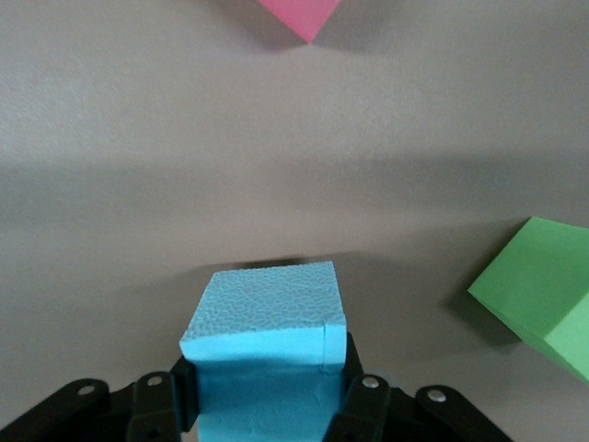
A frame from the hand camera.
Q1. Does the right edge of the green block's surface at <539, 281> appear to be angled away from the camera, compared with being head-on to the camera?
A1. No

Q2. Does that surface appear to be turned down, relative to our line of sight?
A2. No

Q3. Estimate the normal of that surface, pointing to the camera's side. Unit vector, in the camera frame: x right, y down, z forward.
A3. (-0.75, -0.61, -0.27)

